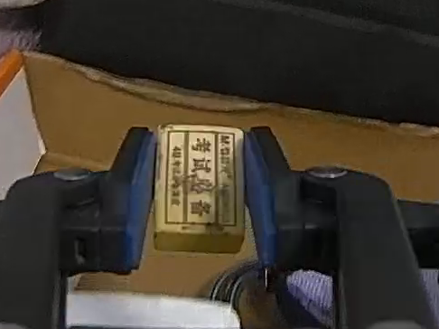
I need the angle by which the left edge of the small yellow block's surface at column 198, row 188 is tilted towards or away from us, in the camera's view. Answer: away by 5 degrees
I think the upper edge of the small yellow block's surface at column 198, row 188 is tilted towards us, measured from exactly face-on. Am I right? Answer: nope
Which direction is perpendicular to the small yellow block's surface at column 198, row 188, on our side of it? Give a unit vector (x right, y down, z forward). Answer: x=-0.05, y=-0.41, z=-0.91
